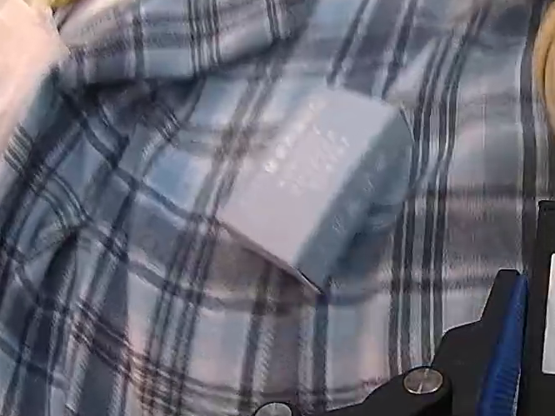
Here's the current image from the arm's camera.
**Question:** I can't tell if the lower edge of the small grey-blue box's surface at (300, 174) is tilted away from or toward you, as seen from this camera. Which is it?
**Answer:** Toward.

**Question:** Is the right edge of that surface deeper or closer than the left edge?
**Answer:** Closer.

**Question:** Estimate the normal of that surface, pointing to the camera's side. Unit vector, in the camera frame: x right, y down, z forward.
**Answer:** x=-0.52, y=-0.49, z=-0.70

